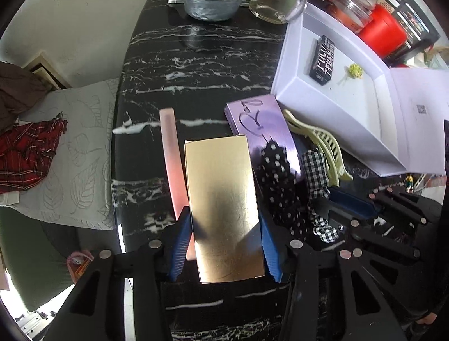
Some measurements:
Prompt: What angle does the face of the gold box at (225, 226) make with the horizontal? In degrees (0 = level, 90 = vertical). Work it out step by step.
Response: Normal (right, down, forward): (0.21, -0.05, -0.98)
Up: (0.14, -0.12, -0.98)
Result: 5 deg

